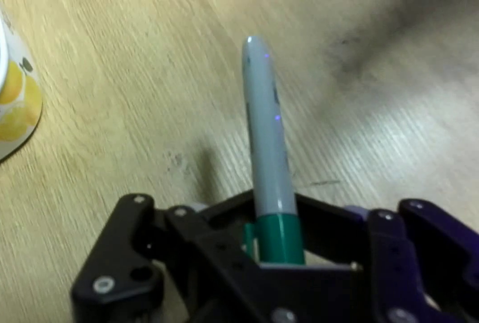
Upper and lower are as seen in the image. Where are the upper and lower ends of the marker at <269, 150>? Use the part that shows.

<255, 35> and <283, 264>

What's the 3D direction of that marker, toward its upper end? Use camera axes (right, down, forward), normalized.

[-0.06, -0.87, 0.49]

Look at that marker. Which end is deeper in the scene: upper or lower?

upper

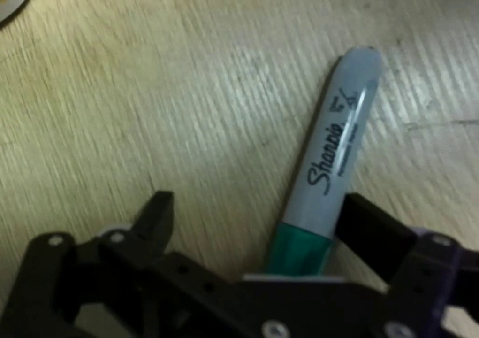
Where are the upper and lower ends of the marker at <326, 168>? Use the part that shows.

<365, 46> and <290, 282>

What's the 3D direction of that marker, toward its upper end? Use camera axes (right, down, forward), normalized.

[0.32, -0.93, 0.20]

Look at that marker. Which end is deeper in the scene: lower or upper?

upper

